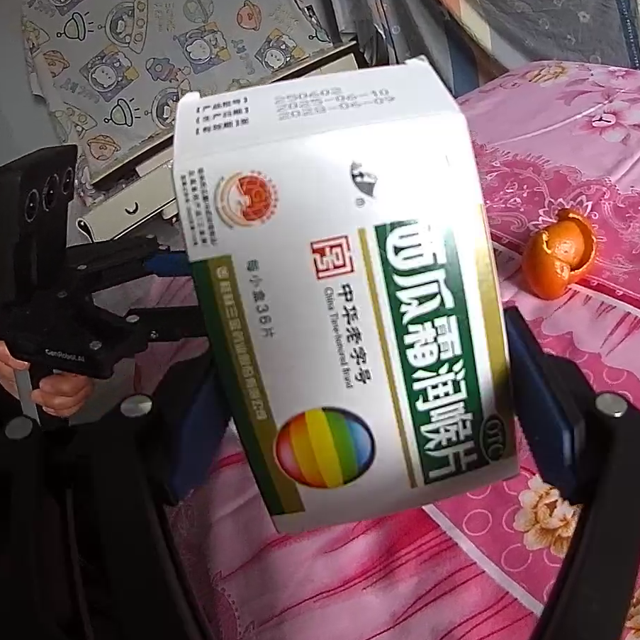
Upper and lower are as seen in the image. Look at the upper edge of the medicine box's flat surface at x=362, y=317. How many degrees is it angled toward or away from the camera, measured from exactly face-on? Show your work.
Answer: Normal (right, down, forward): [0.04, 0.23, -0.97]
Result: Toward by 13 deg
